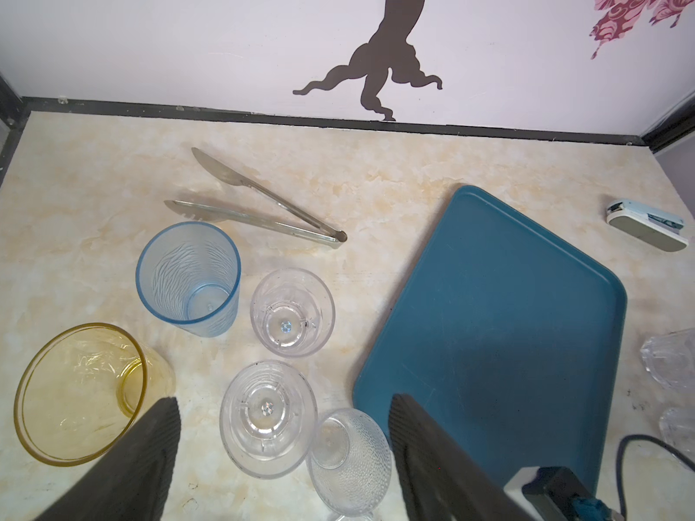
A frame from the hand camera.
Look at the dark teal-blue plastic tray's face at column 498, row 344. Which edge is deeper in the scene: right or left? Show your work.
Normal (right, down, forward): (0.31, -0.36, -0.88)
Result: right
